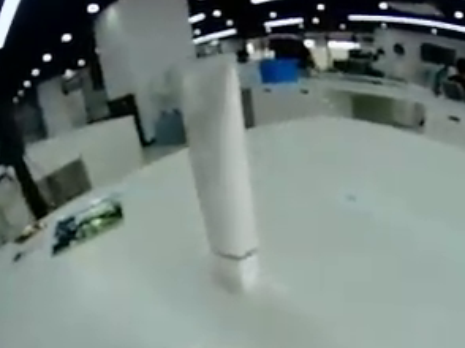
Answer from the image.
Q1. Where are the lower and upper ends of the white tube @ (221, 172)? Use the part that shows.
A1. (240, 290) and (204, 57)

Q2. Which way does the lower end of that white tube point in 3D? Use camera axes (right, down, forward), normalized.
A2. [0.13, 0.94, 0.30]

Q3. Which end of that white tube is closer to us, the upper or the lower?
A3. The upper end.

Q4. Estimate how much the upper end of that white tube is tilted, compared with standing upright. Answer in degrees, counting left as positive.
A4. -1

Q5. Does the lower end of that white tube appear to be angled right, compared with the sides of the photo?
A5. Yes.

